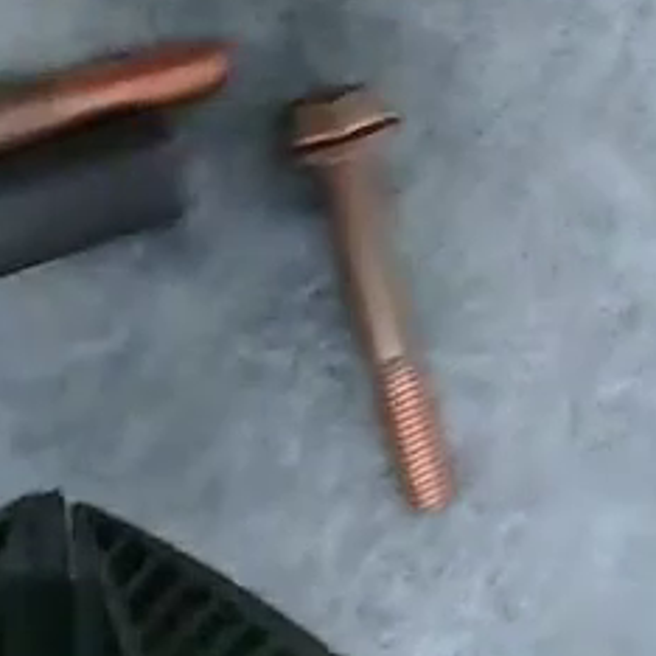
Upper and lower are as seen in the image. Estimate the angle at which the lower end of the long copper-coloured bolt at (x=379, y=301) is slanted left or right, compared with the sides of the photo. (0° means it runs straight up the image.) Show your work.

Ends: lower (x=431, y=510); upper (x=327, y=93)
Result: right by 14 degrees

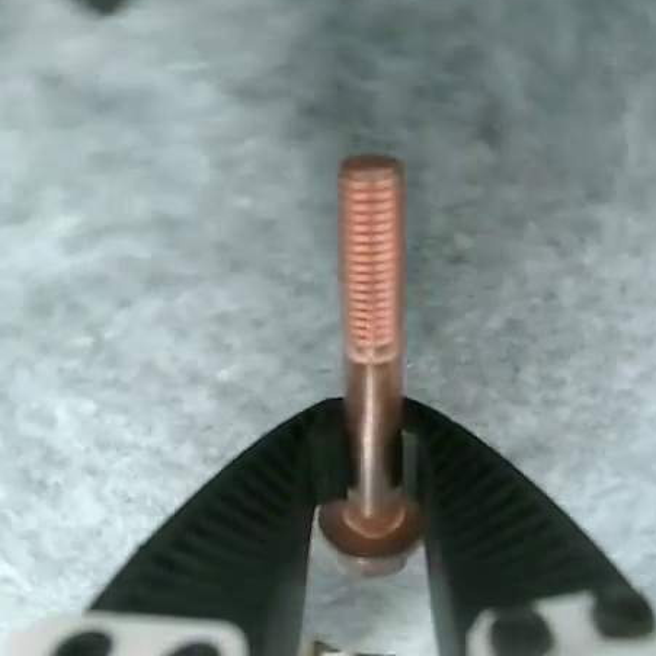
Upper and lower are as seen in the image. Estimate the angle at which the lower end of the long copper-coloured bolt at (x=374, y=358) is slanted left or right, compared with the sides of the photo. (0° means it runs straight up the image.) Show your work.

Ends: lower (x=381, y=572); upper (x=367, y=154)
Result: right by 2 degrees

